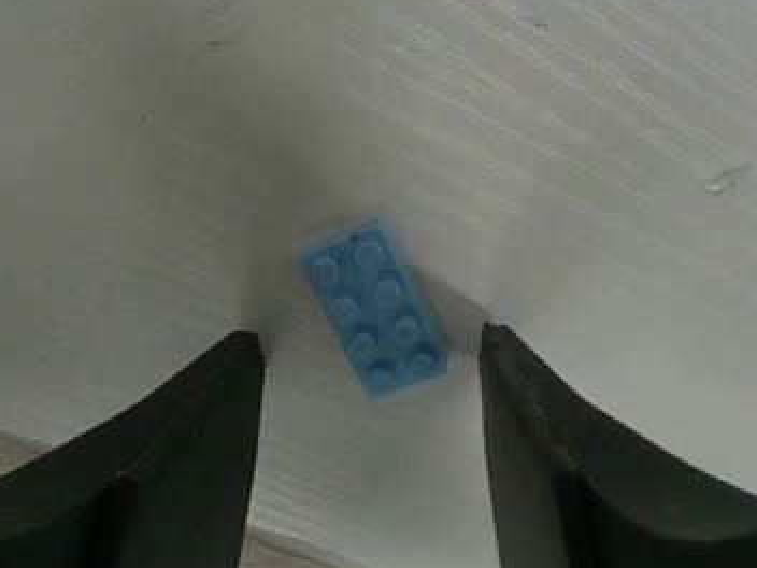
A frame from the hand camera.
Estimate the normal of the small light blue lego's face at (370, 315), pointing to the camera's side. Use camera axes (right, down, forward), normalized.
(-0.03, 0.46, -0.89)

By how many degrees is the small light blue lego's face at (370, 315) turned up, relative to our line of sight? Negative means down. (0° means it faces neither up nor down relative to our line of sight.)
-30

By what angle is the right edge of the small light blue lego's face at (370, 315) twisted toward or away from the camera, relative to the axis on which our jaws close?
0°.

